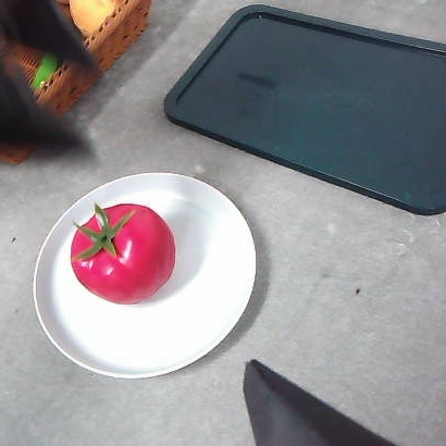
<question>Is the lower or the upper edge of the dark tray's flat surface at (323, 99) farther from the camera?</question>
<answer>the upper edge</answer>
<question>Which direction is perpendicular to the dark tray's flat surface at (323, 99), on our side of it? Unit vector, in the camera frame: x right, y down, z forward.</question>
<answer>[-0.10, -0.52, -0.85]</answer>
